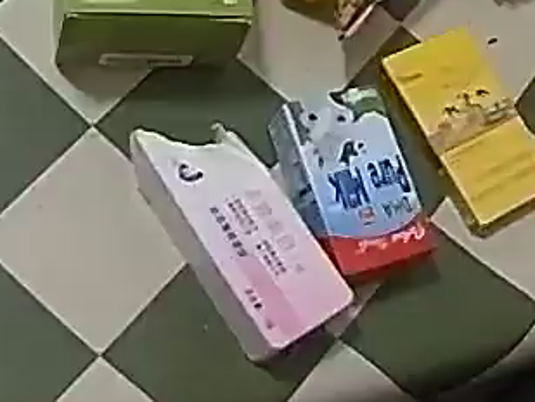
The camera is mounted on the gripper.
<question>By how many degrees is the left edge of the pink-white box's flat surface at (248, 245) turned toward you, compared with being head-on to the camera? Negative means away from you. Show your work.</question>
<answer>Normal (right, down, forward): [0.24, -0.28, -0.93]
Result: 13</answer>
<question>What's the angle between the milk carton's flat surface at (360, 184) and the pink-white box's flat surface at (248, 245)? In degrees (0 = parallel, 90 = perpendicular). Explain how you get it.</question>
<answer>Normal (right, down, forward): [0.24, -0.25, -0.94]
Other normal: [0.24, -0.28, -0.93]
Result: 2°</answer>
